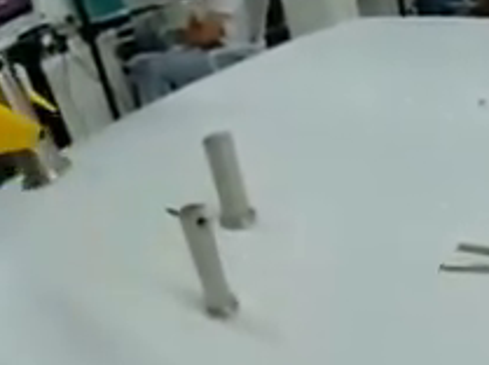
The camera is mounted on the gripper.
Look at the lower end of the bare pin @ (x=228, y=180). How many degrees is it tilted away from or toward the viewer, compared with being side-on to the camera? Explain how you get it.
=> Ends: lower (x=240, y=229); upper (x=216, y=132)
Axis, upper to lower (right, down, forward): [0.20, 0.89, 0.40]
Result: 23 degrees away
